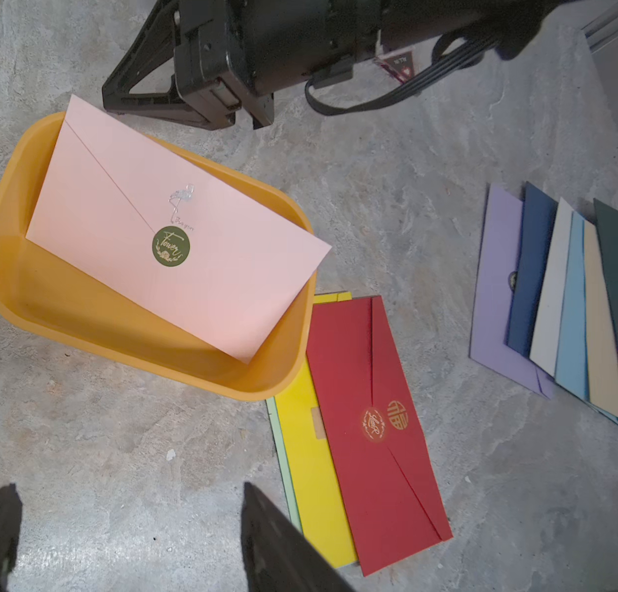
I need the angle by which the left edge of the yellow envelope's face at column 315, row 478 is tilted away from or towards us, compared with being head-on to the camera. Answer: towards us by 40 degrees
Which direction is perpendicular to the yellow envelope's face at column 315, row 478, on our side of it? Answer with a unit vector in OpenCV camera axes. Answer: [0.63, -0.22, -0.74]
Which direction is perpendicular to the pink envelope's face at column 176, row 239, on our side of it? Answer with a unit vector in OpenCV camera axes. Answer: [0.30, 0.35, -0.89]
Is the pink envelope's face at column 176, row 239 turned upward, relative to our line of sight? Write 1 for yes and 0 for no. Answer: 0
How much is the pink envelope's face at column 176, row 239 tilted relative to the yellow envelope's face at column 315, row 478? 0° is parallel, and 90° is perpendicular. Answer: 40 degrees
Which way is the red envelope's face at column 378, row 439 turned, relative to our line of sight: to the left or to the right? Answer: to the right
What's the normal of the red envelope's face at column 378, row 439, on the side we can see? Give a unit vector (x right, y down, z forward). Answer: [0.63, -0.23, -0.74]
